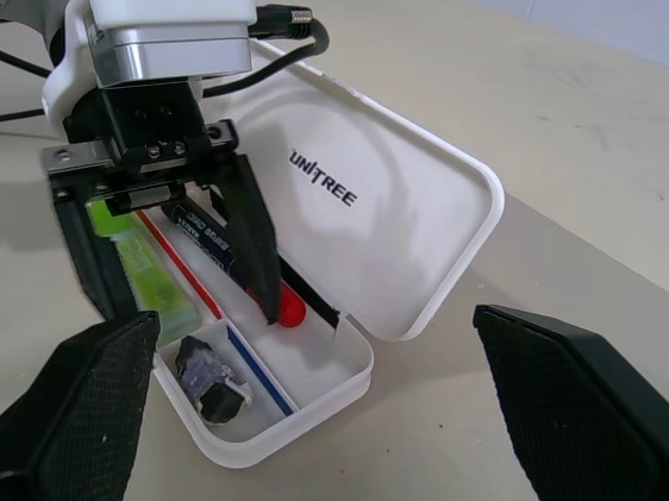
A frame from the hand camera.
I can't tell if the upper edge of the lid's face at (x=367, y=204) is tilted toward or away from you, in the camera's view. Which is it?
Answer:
away
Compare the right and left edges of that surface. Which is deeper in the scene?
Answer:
left
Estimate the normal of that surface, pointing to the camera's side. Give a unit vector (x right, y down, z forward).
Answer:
[-0.62, -0.07, -0.78]
